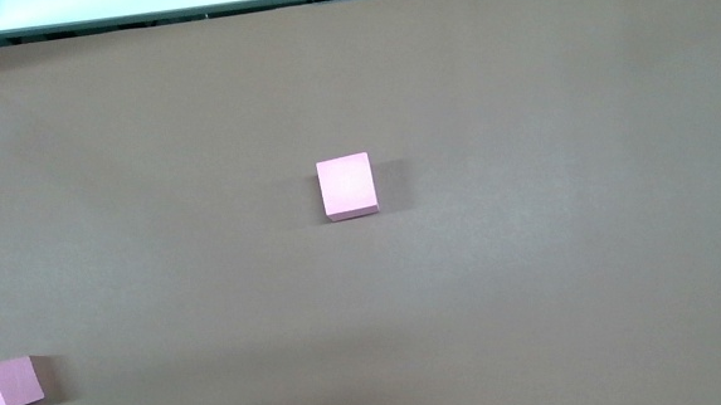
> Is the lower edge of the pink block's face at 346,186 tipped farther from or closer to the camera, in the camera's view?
closer
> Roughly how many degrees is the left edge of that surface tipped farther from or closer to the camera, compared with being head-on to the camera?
3° farther
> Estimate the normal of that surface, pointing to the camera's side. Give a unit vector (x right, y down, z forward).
x=-0.02, y=-0.15, z=-0.99
